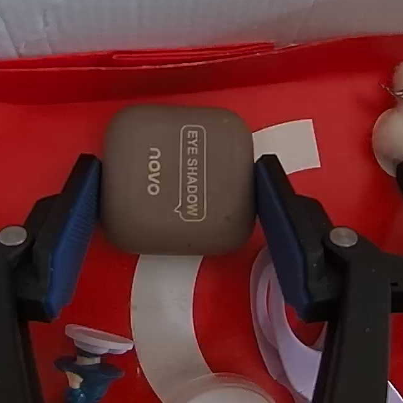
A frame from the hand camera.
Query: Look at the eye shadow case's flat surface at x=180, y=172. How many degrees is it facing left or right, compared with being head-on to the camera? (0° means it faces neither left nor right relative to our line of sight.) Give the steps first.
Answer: Normal (right, down, forward): x=0.12, y=-0.24, z=-0.96
Result: 4 degrees right
